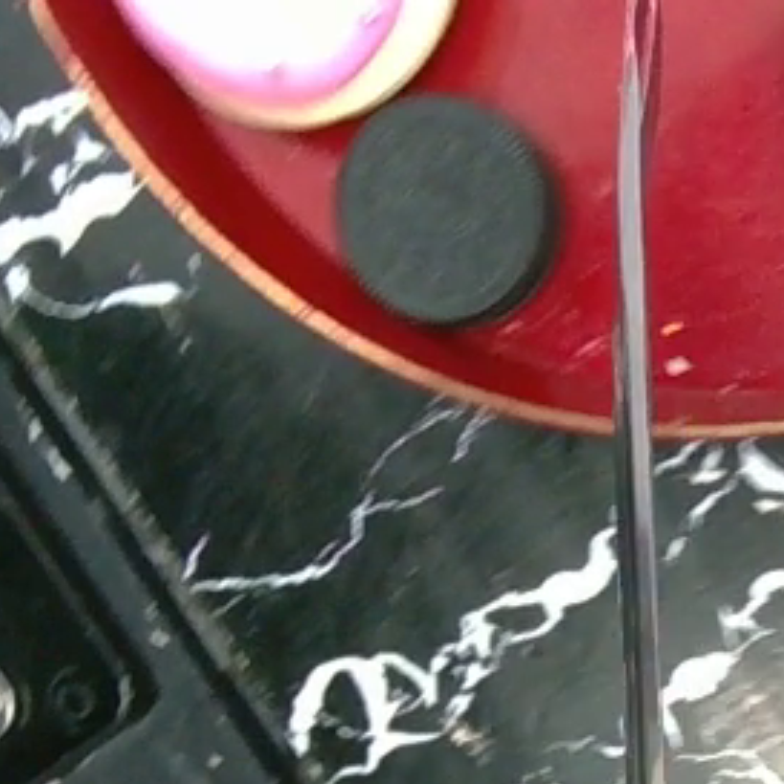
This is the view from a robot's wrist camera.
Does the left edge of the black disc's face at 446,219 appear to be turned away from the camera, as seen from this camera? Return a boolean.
True
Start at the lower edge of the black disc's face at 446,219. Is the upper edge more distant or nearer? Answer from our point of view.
More distant
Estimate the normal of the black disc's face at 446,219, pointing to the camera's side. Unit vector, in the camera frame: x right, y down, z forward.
[-0.44, -0.10, -0.89]
